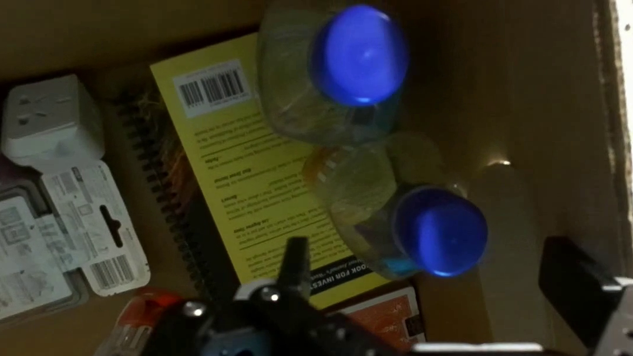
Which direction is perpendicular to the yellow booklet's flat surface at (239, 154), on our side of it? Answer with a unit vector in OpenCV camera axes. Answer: x=0.12, y=0.14, z=-0.98
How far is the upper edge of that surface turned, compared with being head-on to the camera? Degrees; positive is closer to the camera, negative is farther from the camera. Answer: 5
